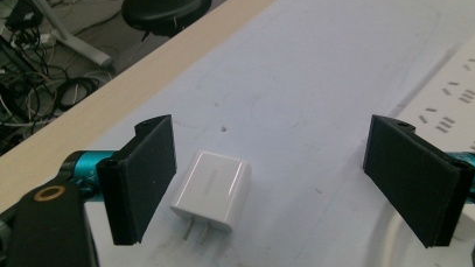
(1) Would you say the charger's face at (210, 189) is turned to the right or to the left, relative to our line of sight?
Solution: left
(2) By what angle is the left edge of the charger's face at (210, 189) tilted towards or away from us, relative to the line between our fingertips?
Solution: away by 4°
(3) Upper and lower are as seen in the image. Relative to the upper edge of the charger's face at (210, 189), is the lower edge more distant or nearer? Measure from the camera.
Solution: nearer
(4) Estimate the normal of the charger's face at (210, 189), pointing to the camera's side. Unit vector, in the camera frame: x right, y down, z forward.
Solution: (-0.10, -0.55, -0.83)
